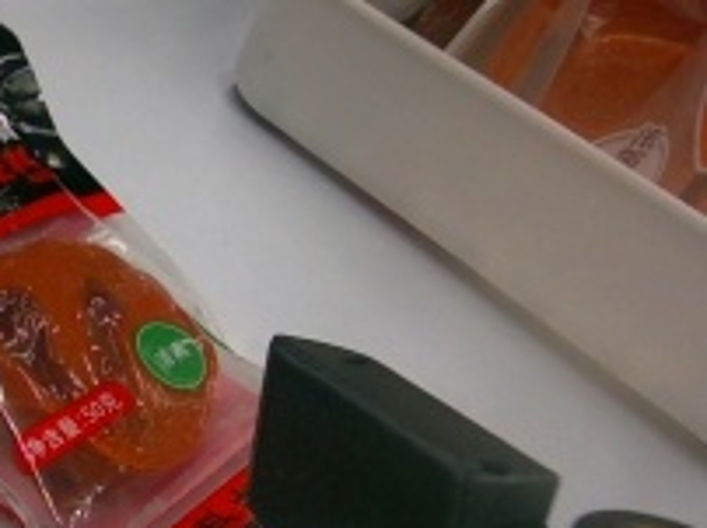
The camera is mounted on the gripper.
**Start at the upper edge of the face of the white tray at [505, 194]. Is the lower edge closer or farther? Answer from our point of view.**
farther

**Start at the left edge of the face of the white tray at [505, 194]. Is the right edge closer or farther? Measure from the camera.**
closer

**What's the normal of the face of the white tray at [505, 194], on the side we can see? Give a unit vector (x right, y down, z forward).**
[-0.44, 0.46, -0.77]

